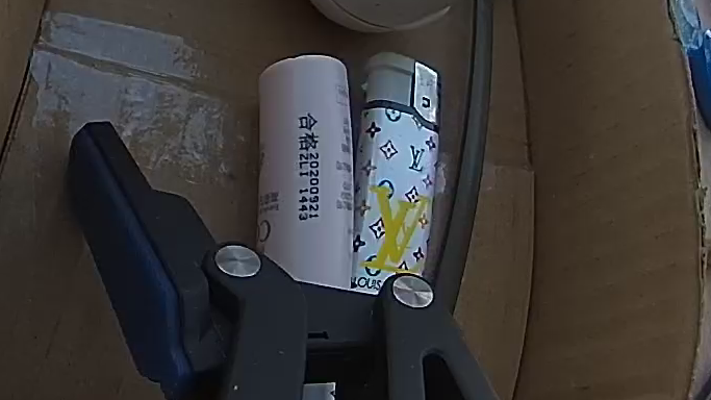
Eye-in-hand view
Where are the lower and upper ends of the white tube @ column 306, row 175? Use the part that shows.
column 310, row 293 and column 293, row 57

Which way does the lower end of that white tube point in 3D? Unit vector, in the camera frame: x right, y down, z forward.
(0.13, 0.98, -0.14)

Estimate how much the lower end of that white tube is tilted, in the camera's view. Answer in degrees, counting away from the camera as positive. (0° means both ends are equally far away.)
-11

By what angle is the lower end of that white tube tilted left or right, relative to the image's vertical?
Right by 4 deg.

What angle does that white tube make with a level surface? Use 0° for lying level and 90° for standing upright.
2 deg.

